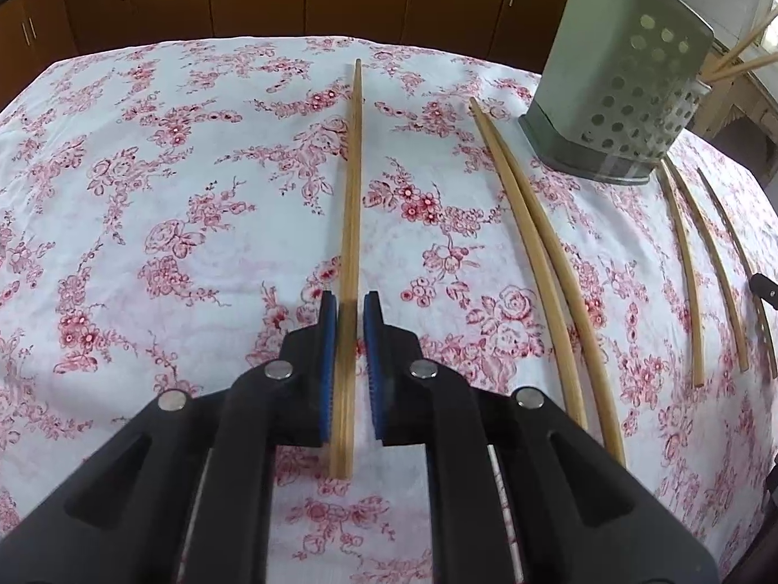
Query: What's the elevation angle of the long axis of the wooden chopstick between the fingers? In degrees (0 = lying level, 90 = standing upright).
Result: 0°.
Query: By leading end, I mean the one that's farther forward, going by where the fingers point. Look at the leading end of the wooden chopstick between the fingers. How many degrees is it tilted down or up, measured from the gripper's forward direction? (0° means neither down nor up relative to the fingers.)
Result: Up by 36°.
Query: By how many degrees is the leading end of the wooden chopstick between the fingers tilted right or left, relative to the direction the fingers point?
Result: Right by 3°.
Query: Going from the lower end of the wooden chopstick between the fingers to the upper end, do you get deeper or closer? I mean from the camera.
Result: Deeper.
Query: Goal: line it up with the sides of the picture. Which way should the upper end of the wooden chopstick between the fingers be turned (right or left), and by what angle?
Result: Turn it left by 3°.
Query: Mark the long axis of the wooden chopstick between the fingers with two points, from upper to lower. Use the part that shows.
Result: x=358, y=59 and x=340, y=478
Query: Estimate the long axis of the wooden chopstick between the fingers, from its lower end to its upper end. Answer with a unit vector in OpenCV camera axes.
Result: [-0.02, -0.89, 0.45]
